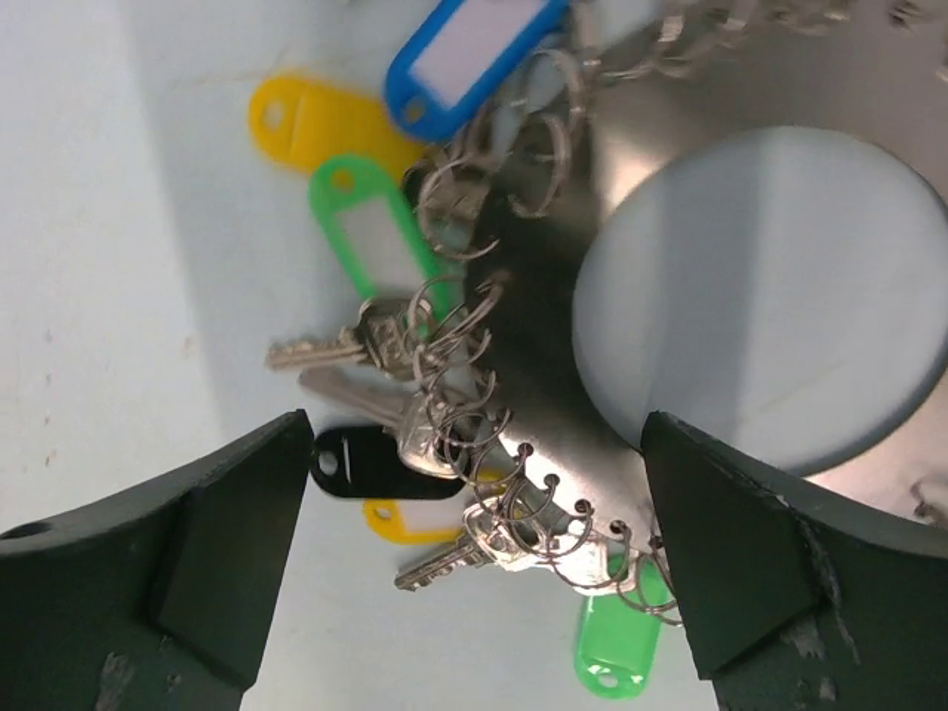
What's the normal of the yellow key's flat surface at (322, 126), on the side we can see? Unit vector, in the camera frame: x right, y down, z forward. x=-0.21, y=0.30, z=-0.93
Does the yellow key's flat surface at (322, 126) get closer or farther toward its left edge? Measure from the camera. Farther.
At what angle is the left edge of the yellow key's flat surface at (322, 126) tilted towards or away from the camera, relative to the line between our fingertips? Away from the camera by 11 degrees.
